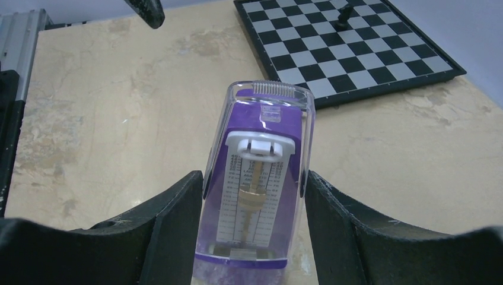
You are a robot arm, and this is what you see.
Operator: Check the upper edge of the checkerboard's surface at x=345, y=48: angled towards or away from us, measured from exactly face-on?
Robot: Away.
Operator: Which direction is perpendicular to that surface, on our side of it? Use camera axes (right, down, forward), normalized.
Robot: [0.00, -0.56, -0.83]
